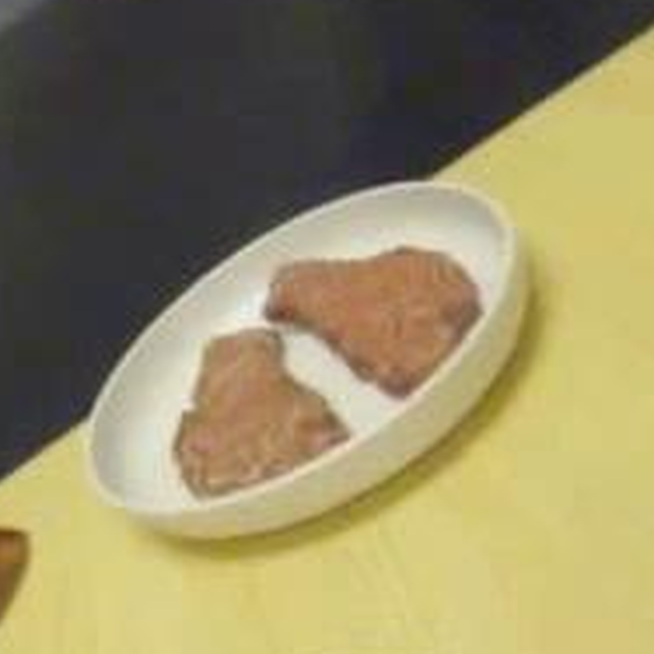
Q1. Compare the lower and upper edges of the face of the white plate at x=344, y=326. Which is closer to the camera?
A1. The lower edge.

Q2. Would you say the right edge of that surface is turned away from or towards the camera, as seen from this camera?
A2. Towards the camera.

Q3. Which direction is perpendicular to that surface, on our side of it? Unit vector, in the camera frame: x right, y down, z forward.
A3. x=-0.50, y=-0.68, z=-0.54

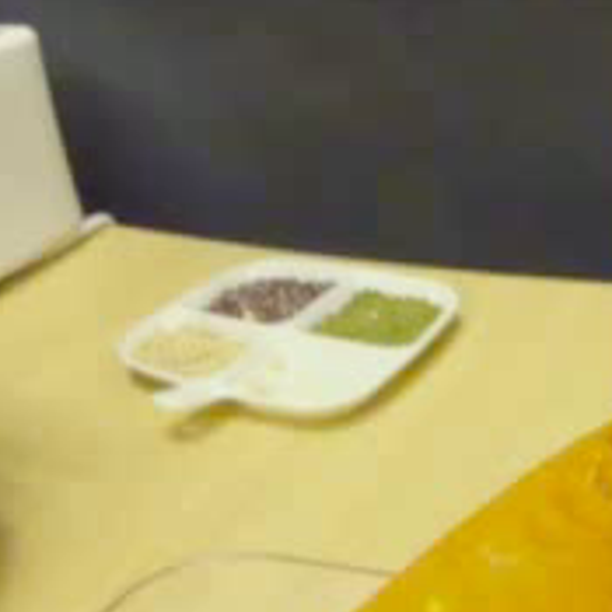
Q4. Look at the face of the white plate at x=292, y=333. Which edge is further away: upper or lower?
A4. The upper edge.

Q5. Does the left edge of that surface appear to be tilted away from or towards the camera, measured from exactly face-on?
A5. Away from the camera.

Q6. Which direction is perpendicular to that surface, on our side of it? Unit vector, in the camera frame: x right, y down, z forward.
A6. x=-0.13, y=-0.89, z=-0.44

